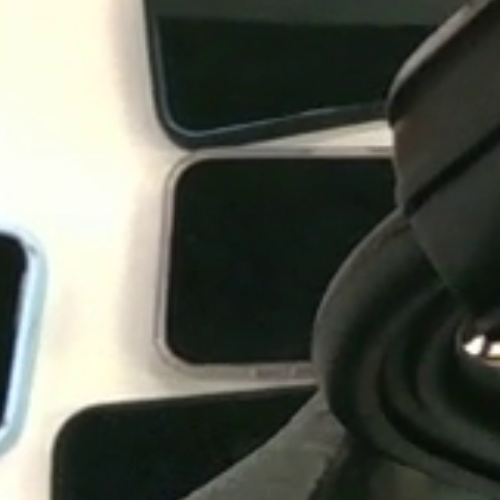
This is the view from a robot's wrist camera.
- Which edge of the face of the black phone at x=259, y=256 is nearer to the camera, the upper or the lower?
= lower
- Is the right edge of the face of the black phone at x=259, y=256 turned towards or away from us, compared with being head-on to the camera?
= towards
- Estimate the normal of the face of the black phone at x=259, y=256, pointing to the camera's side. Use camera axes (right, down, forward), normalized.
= x=-0.18, y=-0.33, z=-0.93
